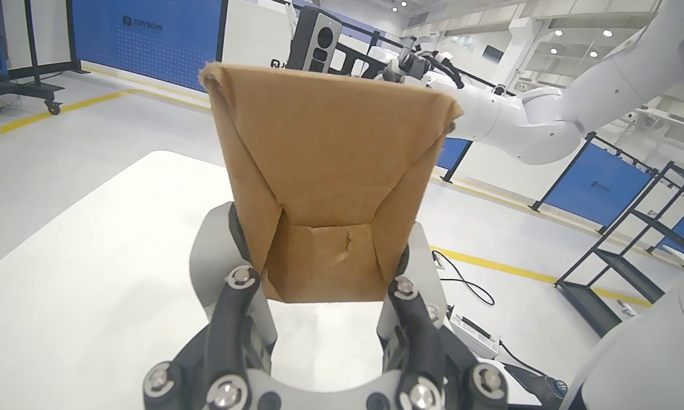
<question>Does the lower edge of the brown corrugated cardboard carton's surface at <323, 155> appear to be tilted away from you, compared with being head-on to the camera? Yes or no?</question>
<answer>Yes</answer>
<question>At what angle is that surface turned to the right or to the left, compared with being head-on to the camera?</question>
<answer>0 degrees</answer>
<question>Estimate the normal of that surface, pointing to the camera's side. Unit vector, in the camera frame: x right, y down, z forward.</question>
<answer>(0.07, 0.53, -0.85)</answer>
